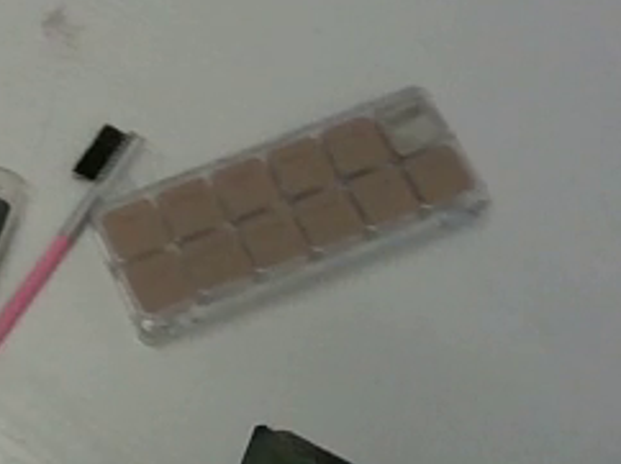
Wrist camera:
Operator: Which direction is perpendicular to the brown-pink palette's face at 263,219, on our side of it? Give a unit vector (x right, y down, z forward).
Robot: x=0.26, y=-0.37, z=-0.89
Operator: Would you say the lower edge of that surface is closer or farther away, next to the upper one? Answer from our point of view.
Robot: closer
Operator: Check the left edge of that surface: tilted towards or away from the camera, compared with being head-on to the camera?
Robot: towards the camera
